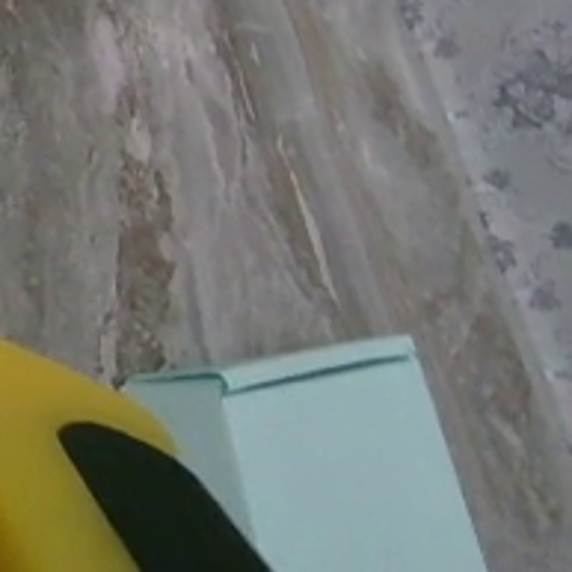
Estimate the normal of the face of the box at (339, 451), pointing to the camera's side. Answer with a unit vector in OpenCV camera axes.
x=0.78, y=-0.16, z=-0.61
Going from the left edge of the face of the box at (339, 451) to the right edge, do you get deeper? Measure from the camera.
yes
